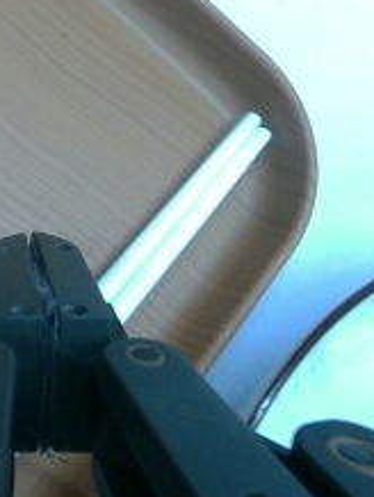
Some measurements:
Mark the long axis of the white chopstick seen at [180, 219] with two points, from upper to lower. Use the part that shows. [264, 120] and [105, 307]
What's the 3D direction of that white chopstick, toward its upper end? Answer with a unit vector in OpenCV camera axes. x=0.56, y=-0.72, z=0.41
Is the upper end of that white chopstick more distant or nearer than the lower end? more distant
